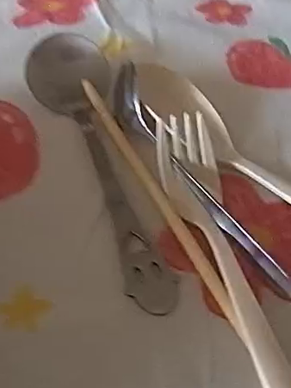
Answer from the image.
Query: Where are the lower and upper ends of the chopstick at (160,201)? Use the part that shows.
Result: (239,321) and (82,82)
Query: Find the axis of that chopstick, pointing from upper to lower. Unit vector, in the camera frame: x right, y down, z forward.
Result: (0.44, 0.69, -0.58)
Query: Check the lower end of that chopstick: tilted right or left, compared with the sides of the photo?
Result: right
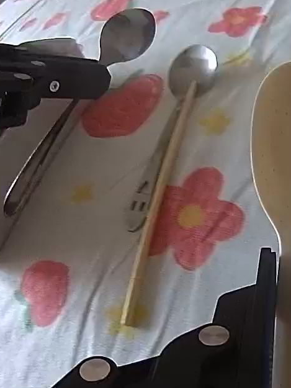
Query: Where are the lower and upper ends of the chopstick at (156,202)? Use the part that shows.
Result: (125,325) and (195,81)
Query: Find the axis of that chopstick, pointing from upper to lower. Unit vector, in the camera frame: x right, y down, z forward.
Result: (-0.28, 0.85, -0.45)
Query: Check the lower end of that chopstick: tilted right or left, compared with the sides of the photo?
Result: left
